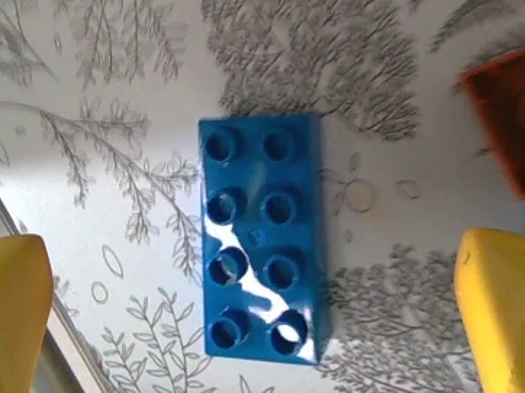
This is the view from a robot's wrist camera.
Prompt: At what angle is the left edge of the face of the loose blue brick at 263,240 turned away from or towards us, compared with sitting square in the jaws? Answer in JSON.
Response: {"direction": "away", "degrees": 17}

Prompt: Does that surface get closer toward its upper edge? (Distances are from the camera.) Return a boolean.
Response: true

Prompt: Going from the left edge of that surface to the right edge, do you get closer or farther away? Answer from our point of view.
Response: closer

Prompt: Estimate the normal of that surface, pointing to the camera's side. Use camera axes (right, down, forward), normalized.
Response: (-0.27, 0.13, -0.95)

